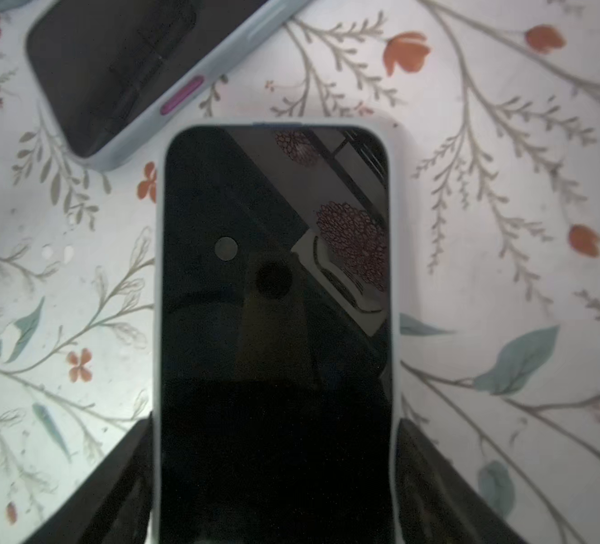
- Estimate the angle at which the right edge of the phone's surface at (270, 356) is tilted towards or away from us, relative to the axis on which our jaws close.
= towards by 2 degrees
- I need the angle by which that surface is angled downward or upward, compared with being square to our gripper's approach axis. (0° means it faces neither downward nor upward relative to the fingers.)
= up by 32 degrees
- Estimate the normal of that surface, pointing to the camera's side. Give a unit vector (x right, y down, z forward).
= [0.06, -0.06, -1.00]
